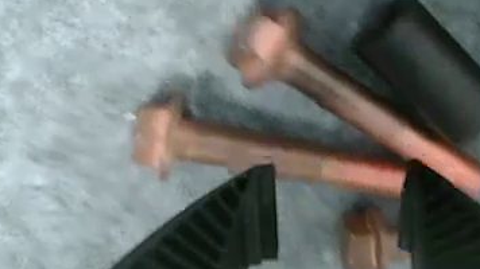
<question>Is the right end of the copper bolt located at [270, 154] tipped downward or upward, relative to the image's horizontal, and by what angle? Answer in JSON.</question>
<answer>{"direction": "down", "degrees": 11}</answer>
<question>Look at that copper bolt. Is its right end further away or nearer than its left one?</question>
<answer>further away</answer>
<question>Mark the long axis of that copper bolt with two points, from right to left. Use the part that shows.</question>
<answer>[403, 179] and [134, 128]</answer>
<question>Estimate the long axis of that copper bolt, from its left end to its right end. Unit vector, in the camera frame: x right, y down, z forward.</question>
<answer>(0.96, 0.19, 0.18)</answer>
